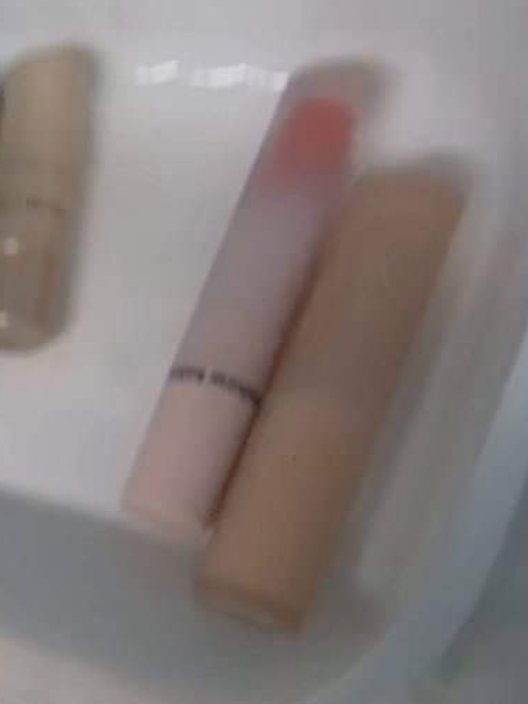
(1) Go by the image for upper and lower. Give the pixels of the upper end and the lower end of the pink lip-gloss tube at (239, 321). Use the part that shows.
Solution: (334, 78) and (157, 531)
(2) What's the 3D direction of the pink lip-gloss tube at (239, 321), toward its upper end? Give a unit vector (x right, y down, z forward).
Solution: x=0.30, y=-0.90, z=0.32
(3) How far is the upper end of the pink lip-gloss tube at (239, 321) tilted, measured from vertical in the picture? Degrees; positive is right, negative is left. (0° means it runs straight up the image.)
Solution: 21
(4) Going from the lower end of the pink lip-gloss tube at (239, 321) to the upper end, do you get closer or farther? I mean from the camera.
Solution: farther
